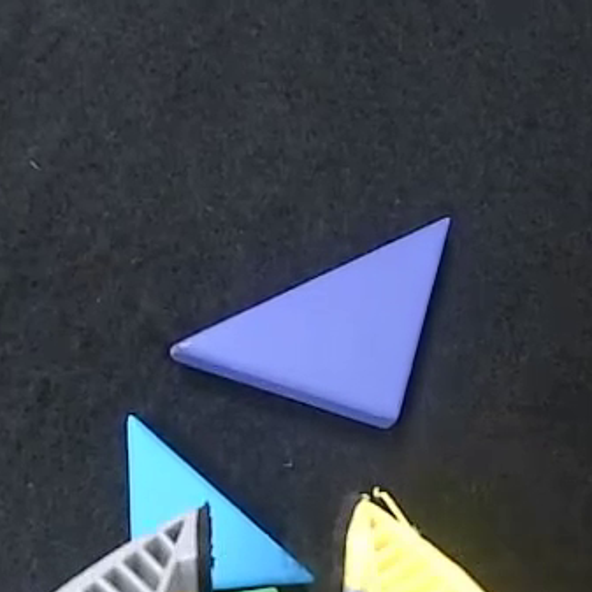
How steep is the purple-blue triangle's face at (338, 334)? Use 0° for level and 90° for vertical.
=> 1 degree
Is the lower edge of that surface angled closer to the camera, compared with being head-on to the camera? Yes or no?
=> yes
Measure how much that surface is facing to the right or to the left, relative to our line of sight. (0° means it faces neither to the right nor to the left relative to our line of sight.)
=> right by 10 degrees
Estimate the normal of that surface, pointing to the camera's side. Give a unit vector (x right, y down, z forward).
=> x=0.12, y=-0.37, z=-0.92
